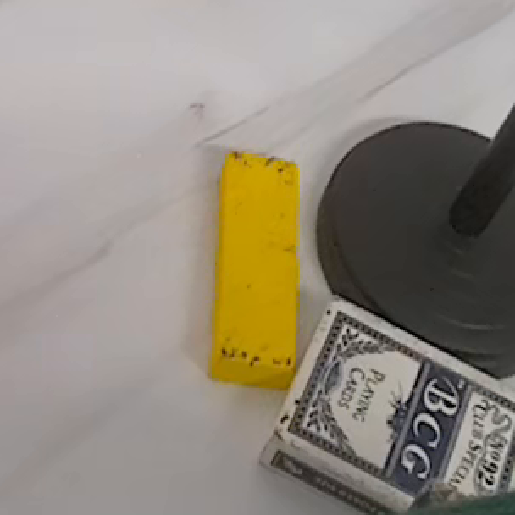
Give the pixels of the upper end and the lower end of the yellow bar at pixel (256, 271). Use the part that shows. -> (261, 153) and (251, 388)
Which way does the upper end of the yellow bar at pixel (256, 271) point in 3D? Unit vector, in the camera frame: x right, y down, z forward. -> (0.04, -0.82, 0.57)
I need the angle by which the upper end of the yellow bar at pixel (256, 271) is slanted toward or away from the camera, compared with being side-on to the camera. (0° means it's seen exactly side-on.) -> Away by 35 degrees
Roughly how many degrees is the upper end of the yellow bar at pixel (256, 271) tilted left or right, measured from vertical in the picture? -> Right by 2 degrees
